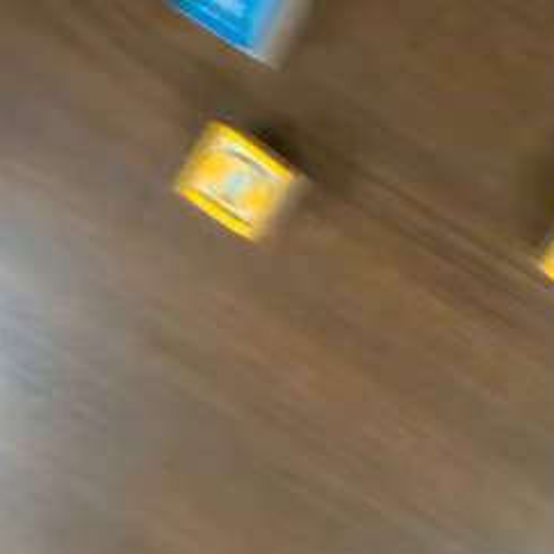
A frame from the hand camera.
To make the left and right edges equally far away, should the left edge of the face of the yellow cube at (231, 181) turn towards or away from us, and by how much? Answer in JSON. {"turn": "towards", "degrees": 12}
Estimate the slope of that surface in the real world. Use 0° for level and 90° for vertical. 5 degrees
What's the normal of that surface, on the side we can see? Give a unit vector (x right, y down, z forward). [-0.16, 0.12, -0.98]
